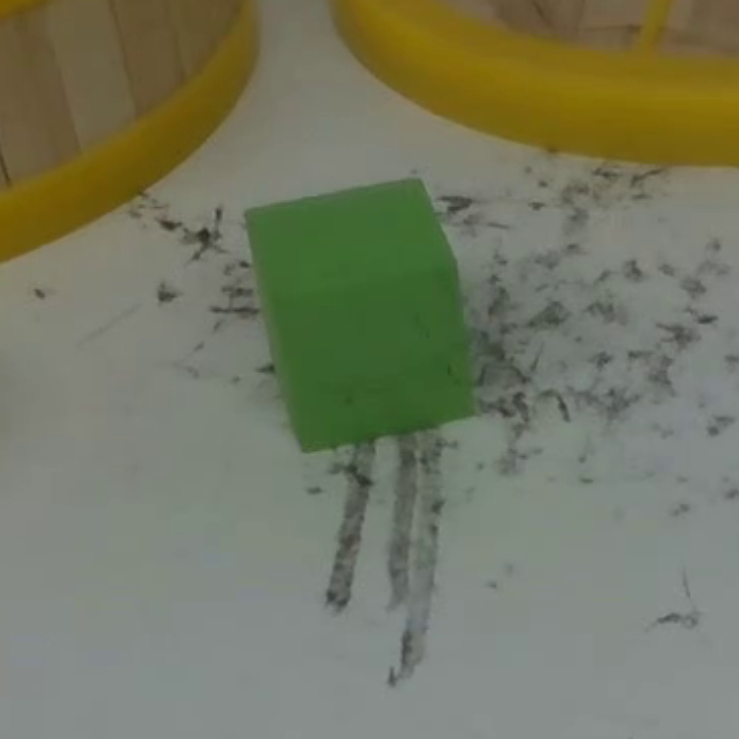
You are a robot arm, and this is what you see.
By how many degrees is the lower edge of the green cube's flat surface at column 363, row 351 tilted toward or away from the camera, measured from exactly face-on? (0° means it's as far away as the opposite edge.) away by 29°
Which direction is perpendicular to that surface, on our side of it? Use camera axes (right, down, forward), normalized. [0.11, 0.49, -0.87]
